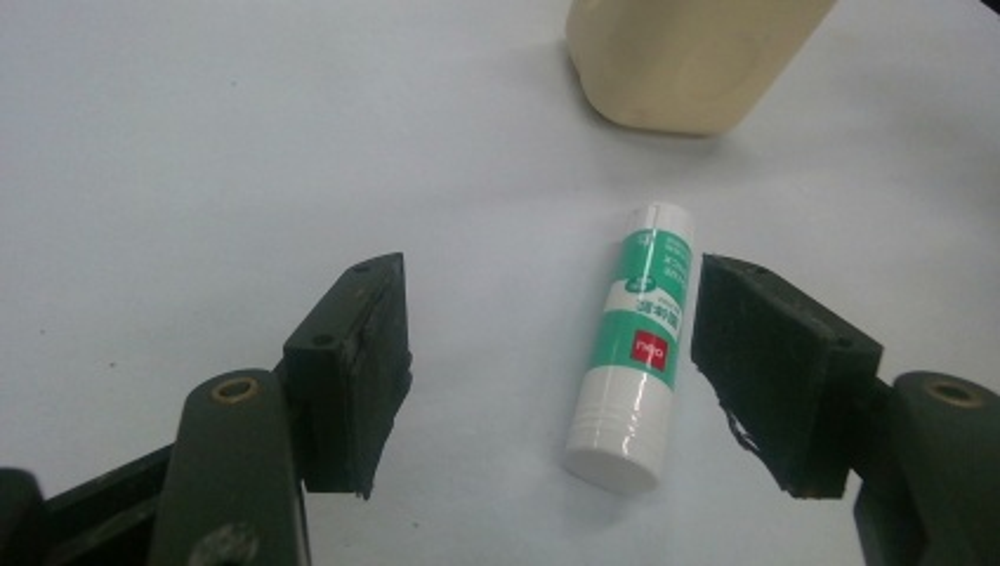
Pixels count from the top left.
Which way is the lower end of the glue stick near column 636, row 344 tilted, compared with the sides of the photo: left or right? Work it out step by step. Ends: lower column 605, row 488; upper column 665, row 203
Result: Left.
